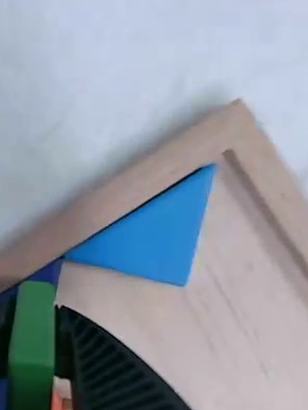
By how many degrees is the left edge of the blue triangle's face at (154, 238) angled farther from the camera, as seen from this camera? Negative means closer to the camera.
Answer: -10
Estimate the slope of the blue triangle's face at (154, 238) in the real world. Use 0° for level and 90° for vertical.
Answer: 3°
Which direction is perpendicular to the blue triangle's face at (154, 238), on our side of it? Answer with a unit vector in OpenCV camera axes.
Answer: [0.17, 0.04, -0.99]
